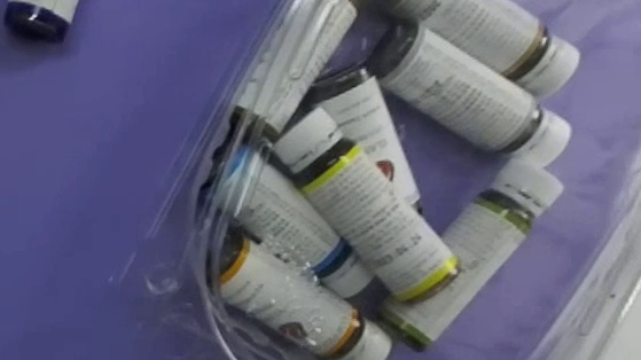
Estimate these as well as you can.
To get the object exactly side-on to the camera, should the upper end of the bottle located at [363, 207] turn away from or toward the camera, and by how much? Turn it away from the camera by 6 deg.
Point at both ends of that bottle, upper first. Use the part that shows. [293, 125] and [436, 291]
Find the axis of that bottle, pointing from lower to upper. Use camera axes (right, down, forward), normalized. (-0.63, -0.77, -0.05)
